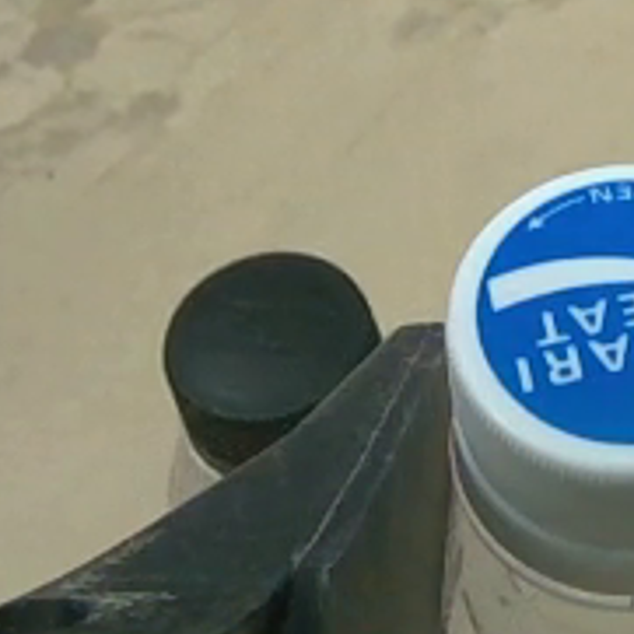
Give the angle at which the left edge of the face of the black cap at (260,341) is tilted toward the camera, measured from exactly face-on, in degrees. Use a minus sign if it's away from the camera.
-16
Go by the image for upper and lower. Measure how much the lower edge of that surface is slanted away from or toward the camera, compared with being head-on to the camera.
Toward by 31°
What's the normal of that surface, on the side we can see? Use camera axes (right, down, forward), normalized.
x=-0.21, y=-0.51, z=-0.84
